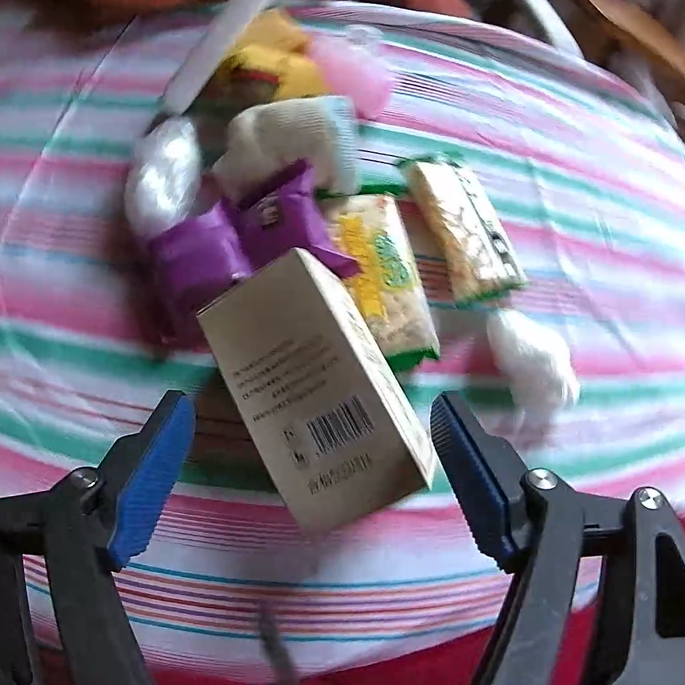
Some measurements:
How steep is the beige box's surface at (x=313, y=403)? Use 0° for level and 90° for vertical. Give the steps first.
Normal (right, down, forward): x=-0.25, y=-0.07, z=-0.96
Up: x=0.20, y=-0.28, z=-0.94
Result: 29 deg
